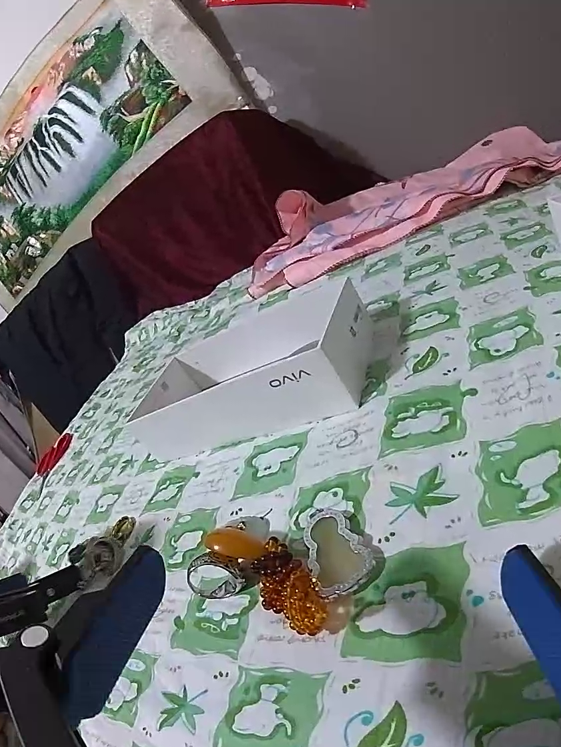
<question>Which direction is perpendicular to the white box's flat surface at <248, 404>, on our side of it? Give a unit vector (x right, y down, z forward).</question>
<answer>(-0.29, 0.59, -0.76)</answer>
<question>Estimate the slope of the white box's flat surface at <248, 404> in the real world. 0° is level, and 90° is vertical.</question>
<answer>89°.</answer>
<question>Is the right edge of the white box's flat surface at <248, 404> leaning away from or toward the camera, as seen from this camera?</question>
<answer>Toward the camera.</answer>
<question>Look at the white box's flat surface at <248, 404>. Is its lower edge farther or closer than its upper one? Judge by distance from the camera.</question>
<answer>Farther.</answer>
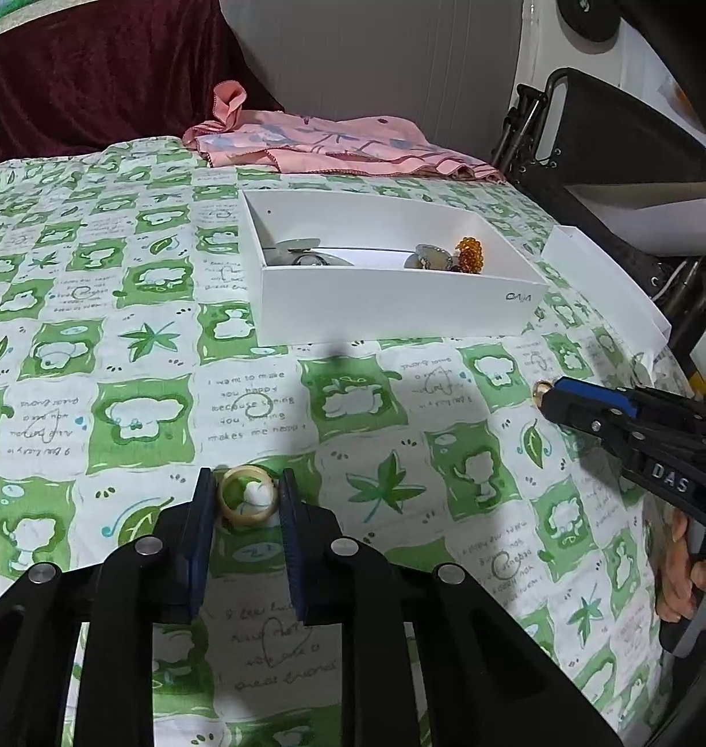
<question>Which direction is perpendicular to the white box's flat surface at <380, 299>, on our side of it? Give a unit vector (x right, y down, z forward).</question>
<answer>(0.30, 0.76, -0.58)</answer>
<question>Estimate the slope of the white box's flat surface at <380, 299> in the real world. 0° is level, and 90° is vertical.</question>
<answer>89°.</answer>
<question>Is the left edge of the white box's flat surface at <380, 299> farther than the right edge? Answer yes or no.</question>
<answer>No.</answer>
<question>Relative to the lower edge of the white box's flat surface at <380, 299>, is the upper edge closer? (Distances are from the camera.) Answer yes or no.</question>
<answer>Yes.</answer>
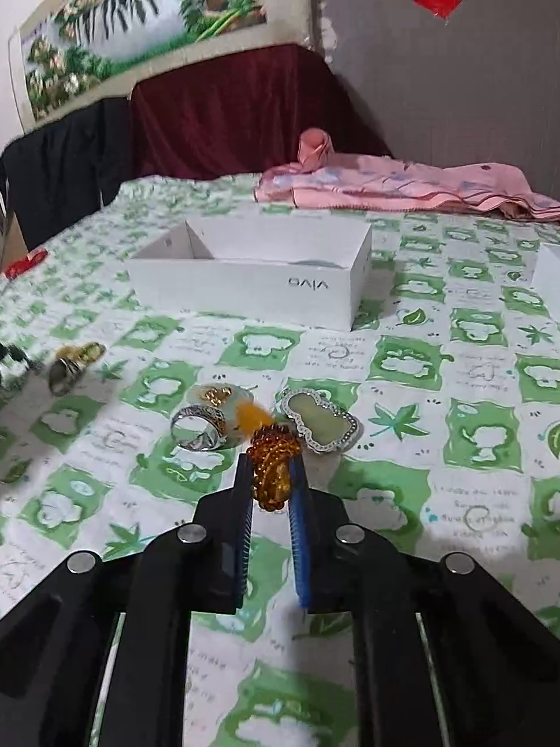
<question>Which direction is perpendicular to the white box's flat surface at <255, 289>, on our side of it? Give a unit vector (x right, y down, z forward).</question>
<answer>(-0.36, 0.65, -0.67)</answer>
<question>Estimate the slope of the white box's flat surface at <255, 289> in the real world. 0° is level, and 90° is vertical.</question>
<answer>89°.</answer>
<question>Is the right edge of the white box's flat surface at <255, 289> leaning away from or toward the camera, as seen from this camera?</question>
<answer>Toward the camera.</answer>
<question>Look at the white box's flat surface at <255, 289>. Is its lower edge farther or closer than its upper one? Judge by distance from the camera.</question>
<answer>Farther.</answer>
